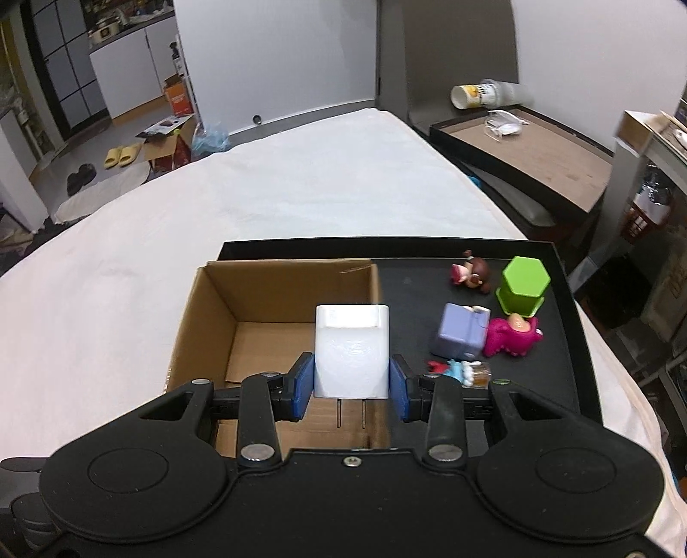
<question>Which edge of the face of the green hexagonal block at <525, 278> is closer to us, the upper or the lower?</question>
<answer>The lower edge.</answer>
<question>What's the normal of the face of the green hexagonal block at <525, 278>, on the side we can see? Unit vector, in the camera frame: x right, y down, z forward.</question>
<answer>[-0.28, -0.52, -0.81]</answer>
